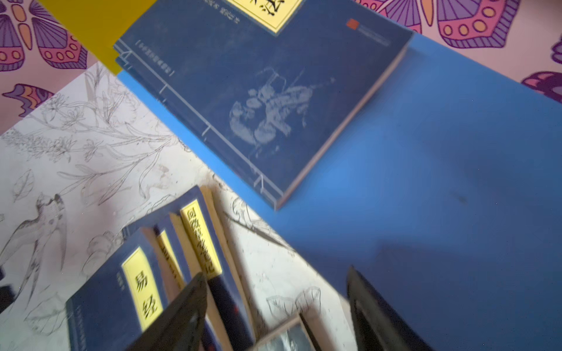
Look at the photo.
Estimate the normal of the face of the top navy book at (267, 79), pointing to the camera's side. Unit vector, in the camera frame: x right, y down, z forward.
(-0.11, -0.18, -0.98)
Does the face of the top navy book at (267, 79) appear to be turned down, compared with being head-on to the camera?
No
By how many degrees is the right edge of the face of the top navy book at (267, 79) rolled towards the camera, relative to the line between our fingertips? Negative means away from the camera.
9
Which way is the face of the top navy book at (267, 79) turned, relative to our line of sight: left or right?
Left
